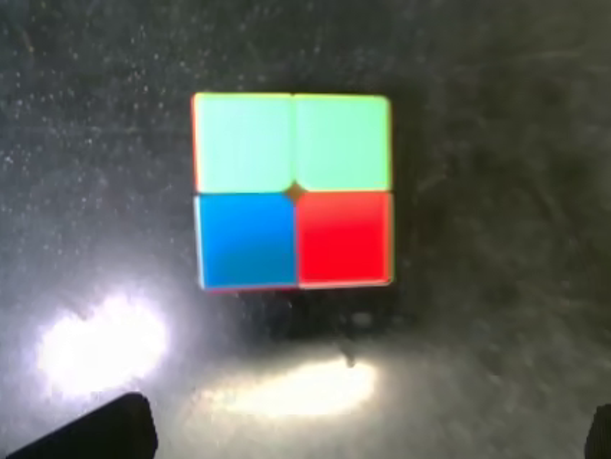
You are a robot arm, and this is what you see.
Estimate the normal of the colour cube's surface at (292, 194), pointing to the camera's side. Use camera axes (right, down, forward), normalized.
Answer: [0.03, 0.04, -1.00]
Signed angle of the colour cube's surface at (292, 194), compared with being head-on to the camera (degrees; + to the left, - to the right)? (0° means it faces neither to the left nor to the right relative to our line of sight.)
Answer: 0
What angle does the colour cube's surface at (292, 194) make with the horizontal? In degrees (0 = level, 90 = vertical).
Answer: 2°
